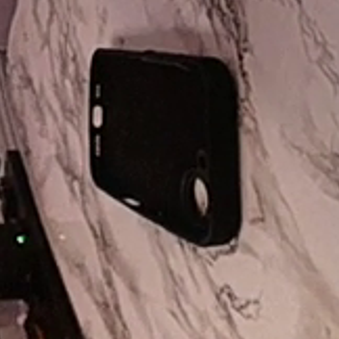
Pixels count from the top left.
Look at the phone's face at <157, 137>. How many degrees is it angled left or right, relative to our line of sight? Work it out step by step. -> Normal (right, down, forward): [-0.90, 0.14, -0.41]
Result: left by 66 deg
